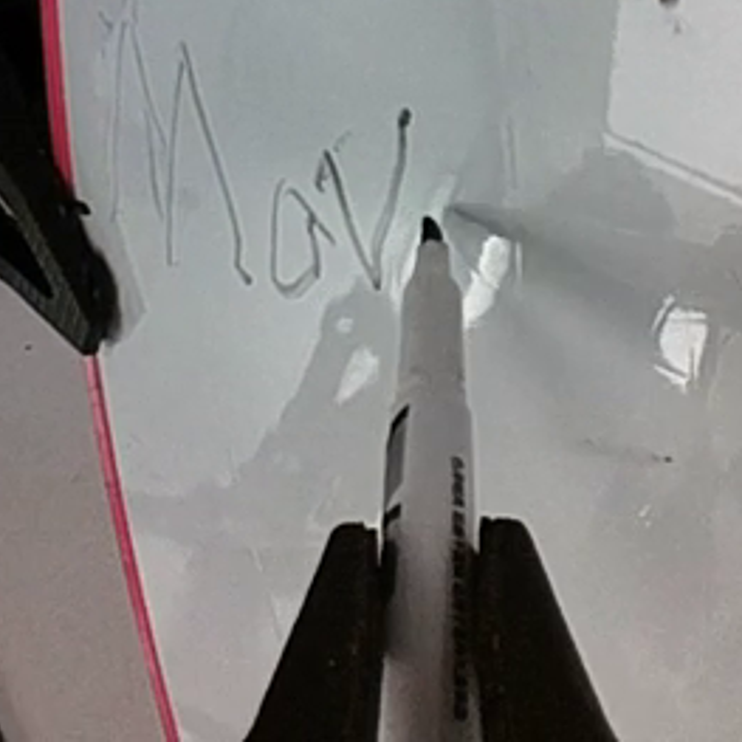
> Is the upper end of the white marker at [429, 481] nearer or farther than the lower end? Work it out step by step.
Ends: upper [431, 221]; lower [427, 741]
Axis, lower to upper (right, down, forward): (0.06, -0.63, 0.77)
Result: Farther.
